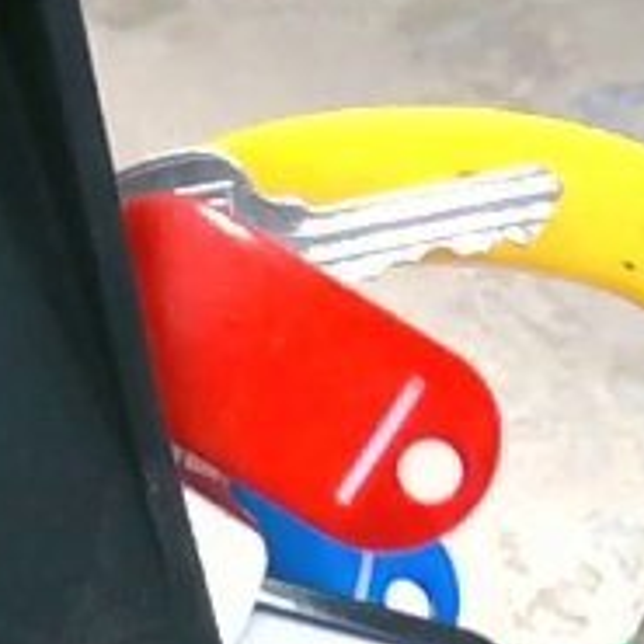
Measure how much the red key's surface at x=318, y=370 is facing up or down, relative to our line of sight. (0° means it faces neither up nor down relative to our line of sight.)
Up by 2 degrees.

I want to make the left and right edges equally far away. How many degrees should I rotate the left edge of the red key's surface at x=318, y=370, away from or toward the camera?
Turn it toward the camera by 3 degrees.

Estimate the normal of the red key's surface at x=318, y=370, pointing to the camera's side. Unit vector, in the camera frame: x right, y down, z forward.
(-0.06, -0.07, -1.00)

